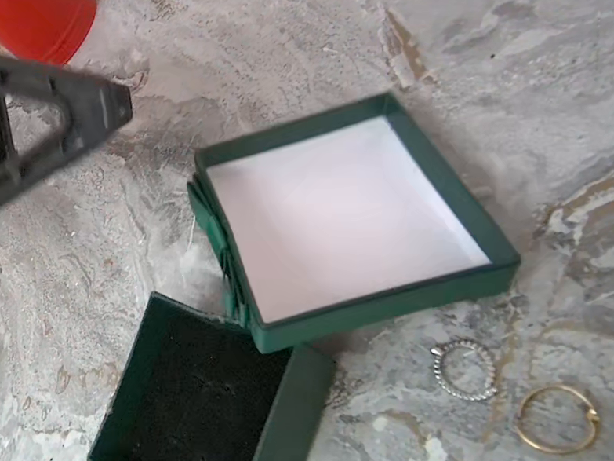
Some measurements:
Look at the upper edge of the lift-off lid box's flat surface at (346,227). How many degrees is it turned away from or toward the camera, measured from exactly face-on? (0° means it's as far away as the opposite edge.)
39 deg away
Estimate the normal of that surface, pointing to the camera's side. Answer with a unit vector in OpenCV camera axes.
x=-0.02, y=-0.63, z=-0.78
